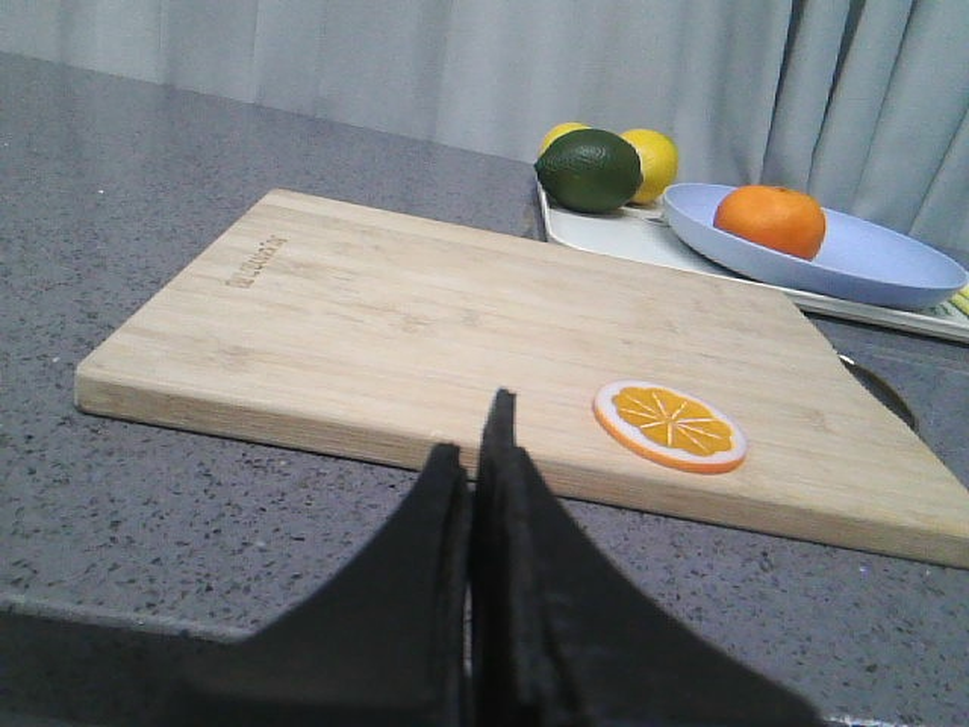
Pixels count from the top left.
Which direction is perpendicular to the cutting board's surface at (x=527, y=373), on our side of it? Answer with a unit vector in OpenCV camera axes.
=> [0.20, -0.87, -0.45]
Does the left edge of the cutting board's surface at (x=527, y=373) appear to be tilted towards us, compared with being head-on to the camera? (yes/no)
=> Yes
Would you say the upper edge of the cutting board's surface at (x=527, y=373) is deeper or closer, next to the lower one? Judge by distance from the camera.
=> Deeper
